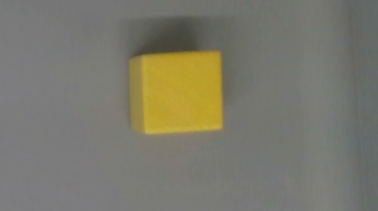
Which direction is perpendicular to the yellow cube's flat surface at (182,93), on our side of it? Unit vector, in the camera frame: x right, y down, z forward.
(0.24, 0.01, -0.97)
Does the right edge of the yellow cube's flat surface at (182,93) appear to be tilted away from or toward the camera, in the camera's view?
away from the camera
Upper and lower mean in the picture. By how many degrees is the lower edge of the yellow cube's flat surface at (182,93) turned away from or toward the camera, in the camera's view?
1 degree toward the camera
